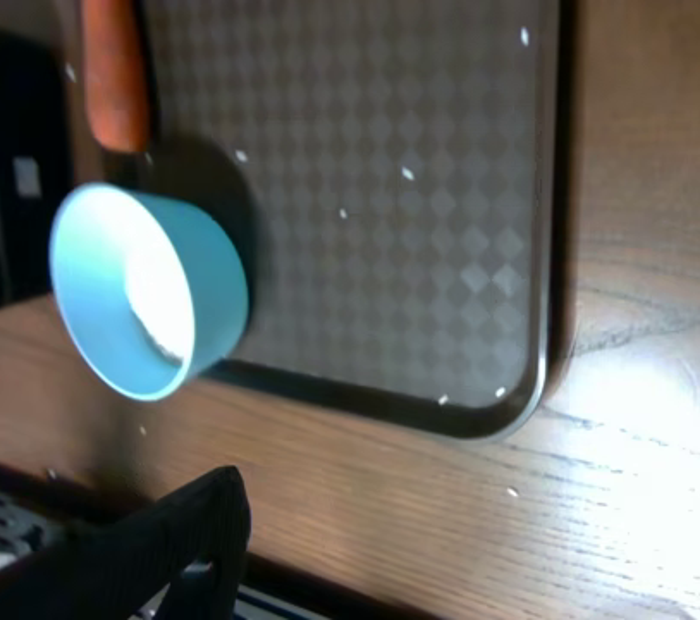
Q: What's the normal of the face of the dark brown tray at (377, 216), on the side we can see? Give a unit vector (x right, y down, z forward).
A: [-0.65, 0.20, -0.73]
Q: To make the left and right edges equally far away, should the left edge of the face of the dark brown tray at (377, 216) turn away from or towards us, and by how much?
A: Turn it 38° towards us
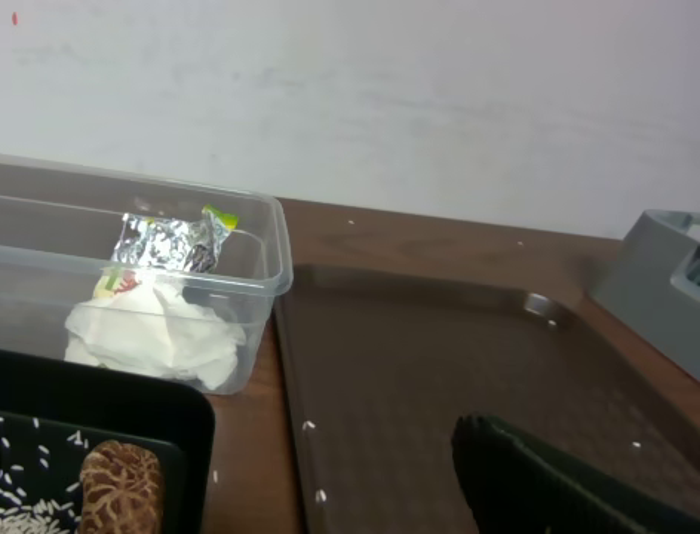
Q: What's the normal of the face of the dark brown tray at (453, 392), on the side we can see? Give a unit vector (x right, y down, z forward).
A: [0.27, -0.84, -0.47]
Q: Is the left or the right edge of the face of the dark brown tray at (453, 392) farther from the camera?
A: The right edge
